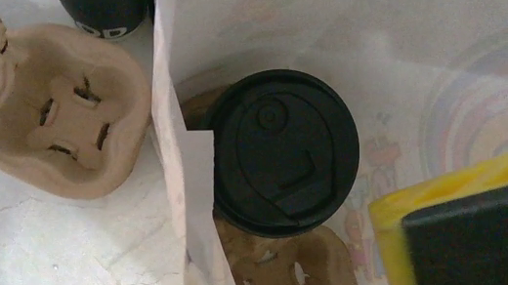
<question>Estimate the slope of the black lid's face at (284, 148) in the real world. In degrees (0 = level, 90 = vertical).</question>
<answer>3°</answer>
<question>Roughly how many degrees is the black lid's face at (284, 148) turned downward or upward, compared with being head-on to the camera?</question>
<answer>7° upward</answer>
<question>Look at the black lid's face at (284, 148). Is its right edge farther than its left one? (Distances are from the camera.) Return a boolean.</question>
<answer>True</answer>
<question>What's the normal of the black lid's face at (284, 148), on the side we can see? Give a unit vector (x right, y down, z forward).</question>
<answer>x=0.22, y=-0.13, z=-0.97</answer>
